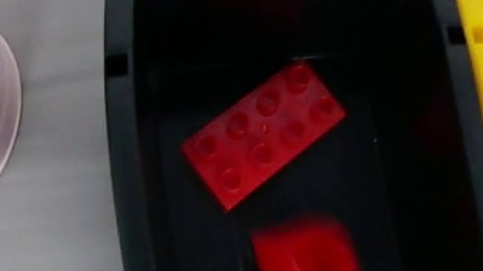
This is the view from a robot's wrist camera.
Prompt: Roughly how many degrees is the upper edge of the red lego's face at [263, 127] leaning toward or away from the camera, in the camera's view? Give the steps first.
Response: Normal (right, down, forward): [-0.01, -0.14, -0.99]
Result: 9° away from the camera

